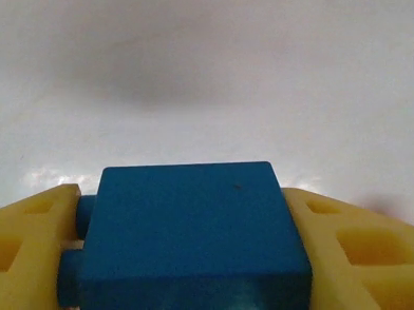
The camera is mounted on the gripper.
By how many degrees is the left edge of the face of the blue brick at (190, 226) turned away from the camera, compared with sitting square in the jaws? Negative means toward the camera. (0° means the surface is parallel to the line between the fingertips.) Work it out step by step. Normal (right, down, forward): [0.03, -0.84, -0.54]
Line between the fingertips: [1.00, -0.02, 0.05]
Result: -1
